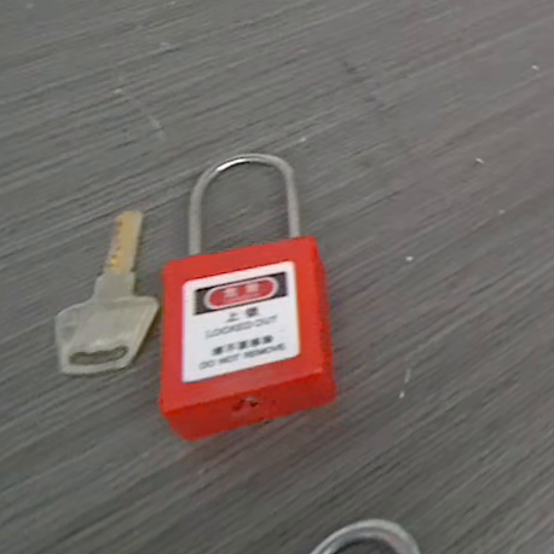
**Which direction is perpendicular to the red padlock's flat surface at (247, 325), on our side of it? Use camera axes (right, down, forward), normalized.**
(-0.23, -0.53, -0.82)

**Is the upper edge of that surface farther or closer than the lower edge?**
Farther.

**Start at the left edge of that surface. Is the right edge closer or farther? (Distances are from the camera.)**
Closer.

